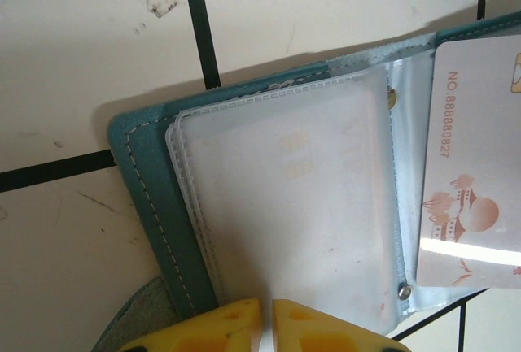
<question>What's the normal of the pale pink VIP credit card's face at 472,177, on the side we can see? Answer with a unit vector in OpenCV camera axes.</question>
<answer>x=-0.15, y=0.24, z=-0.96</answer>
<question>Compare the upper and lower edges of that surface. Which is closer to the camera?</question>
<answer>The upper edge</answer>
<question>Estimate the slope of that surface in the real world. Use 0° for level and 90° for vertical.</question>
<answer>33°</answer>
